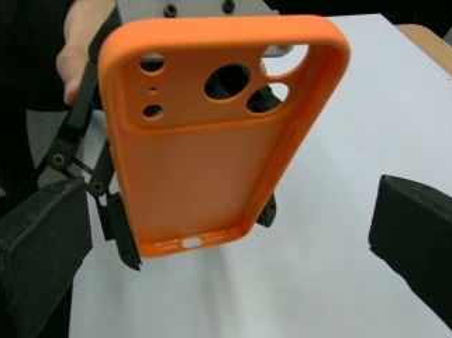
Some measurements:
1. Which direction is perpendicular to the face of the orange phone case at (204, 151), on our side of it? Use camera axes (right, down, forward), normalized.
(0.27, 0.81, -0.52)
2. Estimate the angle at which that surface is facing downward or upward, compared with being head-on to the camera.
Downward by 53 degrees
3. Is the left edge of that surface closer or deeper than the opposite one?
Closer
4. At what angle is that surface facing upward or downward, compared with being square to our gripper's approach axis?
Downward by 38 degrees
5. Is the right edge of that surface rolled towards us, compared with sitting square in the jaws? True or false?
False
